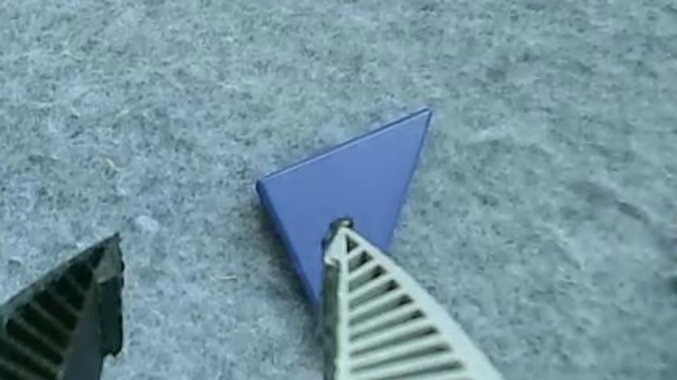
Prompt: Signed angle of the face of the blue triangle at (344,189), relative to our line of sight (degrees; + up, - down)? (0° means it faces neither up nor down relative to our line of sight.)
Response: 15

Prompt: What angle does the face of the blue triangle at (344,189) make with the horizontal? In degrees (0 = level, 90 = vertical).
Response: 3 deg.

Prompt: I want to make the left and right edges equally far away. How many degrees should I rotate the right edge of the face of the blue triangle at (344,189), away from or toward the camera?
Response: Turn it 11 deg toward the camera.

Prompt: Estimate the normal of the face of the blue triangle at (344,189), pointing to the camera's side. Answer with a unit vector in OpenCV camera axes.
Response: (0.18, -0.26, -0.95)

